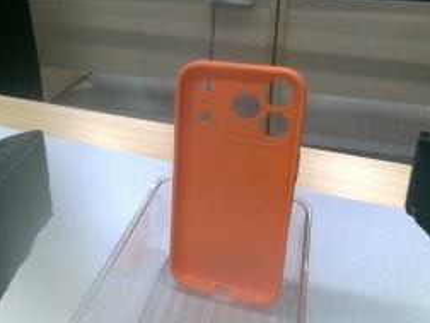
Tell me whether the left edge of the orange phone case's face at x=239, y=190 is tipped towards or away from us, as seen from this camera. away
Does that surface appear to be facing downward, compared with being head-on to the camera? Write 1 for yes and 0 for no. 1
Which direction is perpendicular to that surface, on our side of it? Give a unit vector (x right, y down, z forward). (-0.21, 0.32, -0.92)
